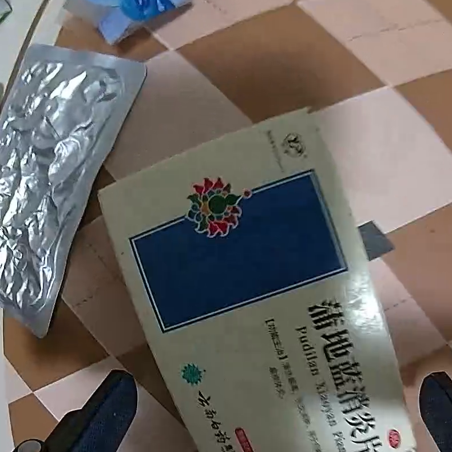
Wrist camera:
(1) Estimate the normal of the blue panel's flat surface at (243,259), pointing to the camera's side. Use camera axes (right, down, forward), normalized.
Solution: (-0.12, -0.05, -0.99)
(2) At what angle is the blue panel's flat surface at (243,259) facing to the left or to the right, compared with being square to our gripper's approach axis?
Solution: 1 degree right
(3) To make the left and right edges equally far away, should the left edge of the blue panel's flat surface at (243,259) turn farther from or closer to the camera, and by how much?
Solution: turn it 4 degrees closer to the camera
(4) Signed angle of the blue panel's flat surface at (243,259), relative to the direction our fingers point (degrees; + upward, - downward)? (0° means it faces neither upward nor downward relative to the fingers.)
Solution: 10
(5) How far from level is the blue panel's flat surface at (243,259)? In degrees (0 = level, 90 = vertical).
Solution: 2 degrees
